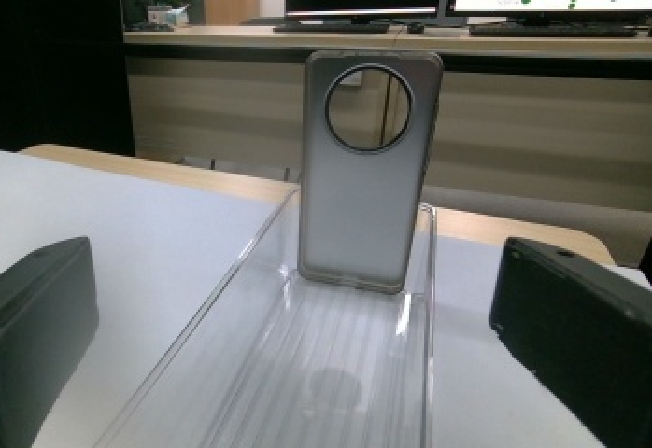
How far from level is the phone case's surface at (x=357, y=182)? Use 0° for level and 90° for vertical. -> 85°
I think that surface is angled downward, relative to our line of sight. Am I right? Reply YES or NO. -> YES
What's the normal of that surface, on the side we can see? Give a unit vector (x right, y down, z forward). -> (-0.15, 0.44, -0.88)
